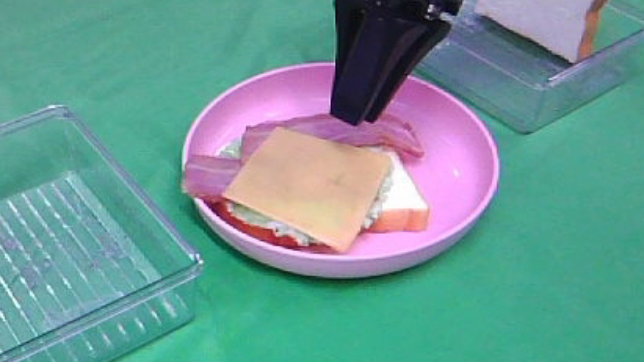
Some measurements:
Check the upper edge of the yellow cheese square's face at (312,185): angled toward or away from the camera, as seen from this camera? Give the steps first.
Normal (right, down, forward): [0.13, -0.61, -0.78]
Result: away from the camera

